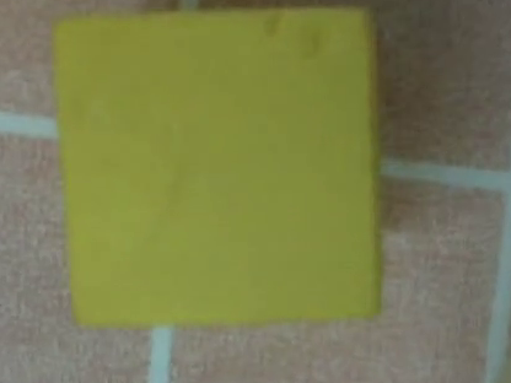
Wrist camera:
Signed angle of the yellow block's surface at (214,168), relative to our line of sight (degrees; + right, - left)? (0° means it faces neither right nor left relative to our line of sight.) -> -7
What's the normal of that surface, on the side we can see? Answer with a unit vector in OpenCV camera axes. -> (-0.09, 0.01, -1.00)
